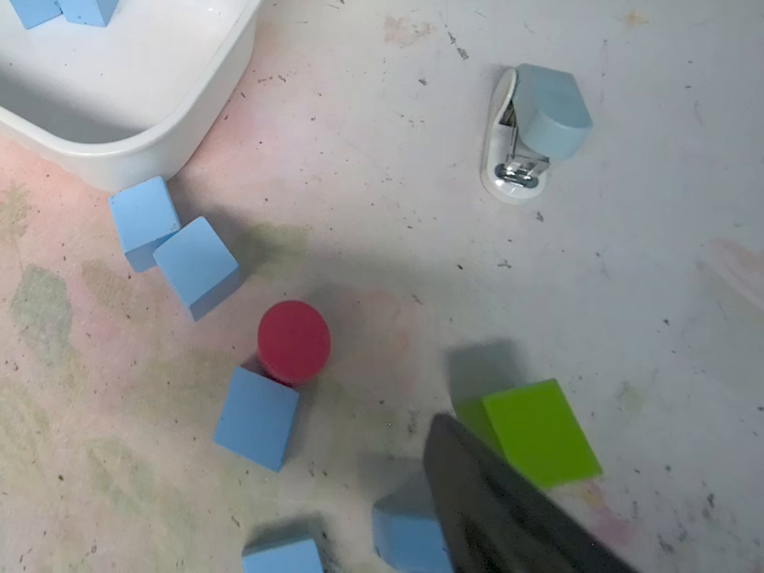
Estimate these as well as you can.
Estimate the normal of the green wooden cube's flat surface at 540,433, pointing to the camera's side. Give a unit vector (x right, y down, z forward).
(0.23, -0.34, -0.91)
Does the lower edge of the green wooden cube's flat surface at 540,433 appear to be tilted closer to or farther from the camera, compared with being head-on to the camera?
Closer to the camera.
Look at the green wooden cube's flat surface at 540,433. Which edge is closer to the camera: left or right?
The left edge.
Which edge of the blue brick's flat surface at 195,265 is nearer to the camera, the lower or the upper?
The lower edge.
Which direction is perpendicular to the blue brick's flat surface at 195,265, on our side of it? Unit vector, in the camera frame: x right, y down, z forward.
(0.26, -0.26, -0.93)
